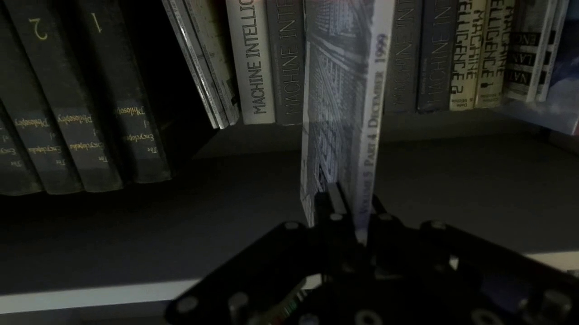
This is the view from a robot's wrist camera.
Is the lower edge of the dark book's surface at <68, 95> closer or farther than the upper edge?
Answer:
Farther
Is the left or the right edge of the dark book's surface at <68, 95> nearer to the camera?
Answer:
Right
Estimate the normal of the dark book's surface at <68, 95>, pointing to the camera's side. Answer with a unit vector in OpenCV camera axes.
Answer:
(-0.11, 0.41, -0.90)
